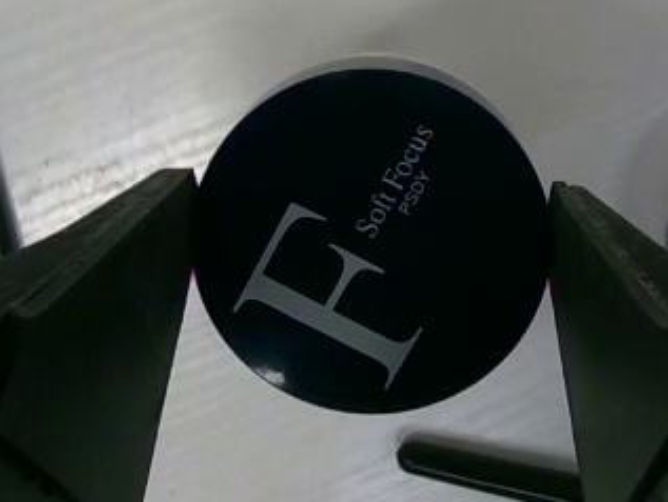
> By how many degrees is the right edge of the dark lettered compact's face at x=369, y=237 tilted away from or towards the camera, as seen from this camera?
3 degrees towards.
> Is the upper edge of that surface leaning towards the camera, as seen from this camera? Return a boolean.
True
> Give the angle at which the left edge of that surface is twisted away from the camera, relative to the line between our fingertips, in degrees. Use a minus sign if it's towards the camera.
1
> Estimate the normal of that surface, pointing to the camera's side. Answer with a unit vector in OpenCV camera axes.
x=-0.10, y=0.30, z=-0.95
